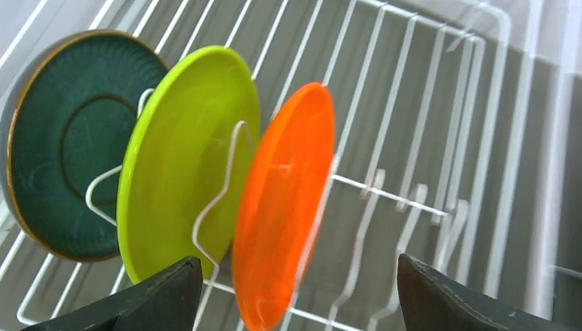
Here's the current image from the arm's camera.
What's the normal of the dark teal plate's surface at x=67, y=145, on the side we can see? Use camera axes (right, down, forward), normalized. x=0.90, y=0.13, z=-0.41
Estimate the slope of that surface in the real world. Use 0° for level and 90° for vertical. 64°
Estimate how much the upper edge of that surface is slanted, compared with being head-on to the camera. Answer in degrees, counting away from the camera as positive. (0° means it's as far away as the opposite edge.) -5
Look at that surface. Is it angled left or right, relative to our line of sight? right
